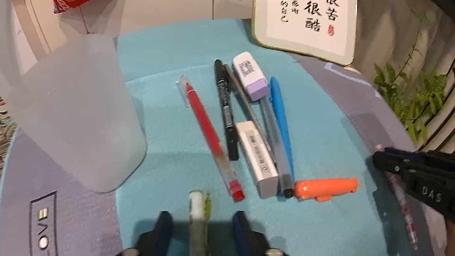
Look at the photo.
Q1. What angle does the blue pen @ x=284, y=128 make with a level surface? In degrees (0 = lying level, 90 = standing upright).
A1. 1 deg.

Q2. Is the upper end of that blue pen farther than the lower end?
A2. Yes.

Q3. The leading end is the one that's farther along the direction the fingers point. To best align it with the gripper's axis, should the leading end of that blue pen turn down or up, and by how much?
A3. Turn it 46 deg down.

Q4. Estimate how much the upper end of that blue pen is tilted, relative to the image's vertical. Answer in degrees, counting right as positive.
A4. -13

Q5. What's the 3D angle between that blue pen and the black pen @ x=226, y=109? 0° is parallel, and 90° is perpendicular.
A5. 8 deg.

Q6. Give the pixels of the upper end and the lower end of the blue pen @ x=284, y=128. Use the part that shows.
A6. x=270, y=77 and x=293, y=180

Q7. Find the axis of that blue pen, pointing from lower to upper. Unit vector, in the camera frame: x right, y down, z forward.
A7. (0.01, -0.75, 0.66)

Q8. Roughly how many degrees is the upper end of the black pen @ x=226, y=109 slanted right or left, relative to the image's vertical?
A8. 9 deg left.

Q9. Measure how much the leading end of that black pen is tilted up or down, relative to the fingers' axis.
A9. 49 deg up.

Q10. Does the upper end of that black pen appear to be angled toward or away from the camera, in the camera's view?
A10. Away.

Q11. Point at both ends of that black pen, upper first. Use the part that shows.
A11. x=217, y=59 and x=234, y=160

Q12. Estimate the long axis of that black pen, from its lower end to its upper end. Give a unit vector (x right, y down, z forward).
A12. (-0.11, -0.79, 0.60)

